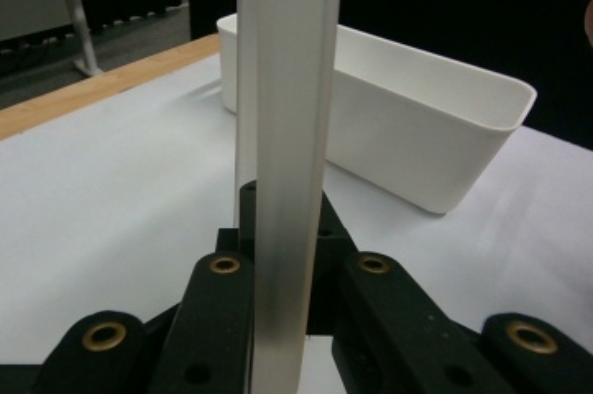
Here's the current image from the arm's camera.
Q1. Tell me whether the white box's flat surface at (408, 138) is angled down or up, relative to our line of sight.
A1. down

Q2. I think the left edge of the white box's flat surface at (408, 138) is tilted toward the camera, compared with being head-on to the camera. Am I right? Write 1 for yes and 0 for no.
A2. 0

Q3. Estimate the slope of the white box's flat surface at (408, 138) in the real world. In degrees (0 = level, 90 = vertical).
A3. 86°

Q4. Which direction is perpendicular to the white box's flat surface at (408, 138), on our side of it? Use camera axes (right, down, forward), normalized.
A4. (-0.56, 0.55, -0.62)

